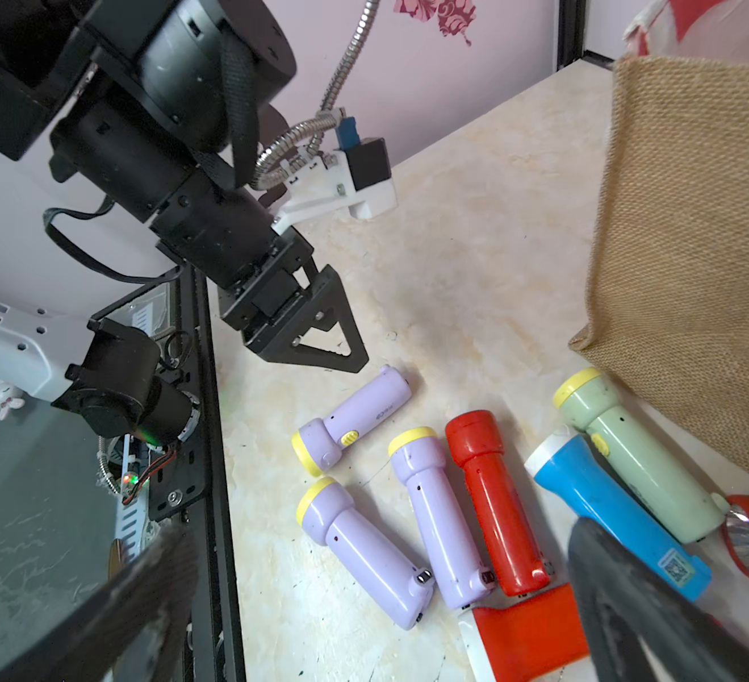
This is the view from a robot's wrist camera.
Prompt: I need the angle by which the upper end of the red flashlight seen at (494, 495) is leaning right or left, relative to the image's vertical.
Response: 18 degrees left

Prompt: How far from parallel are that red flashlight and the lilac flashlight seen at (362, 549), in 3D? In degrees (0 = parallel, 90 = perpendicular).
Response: 39 degrees

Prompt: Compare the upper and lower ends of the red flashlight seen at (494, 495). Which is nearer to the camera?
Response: Lower

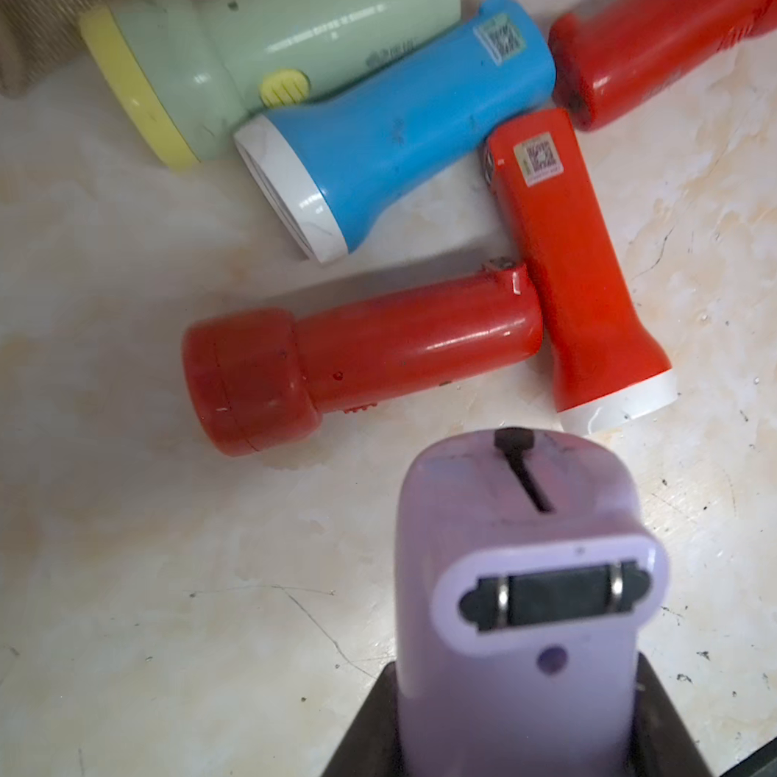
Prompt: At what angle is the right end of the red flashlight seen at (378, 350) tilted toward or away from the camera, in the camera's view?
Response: 4 degrees away

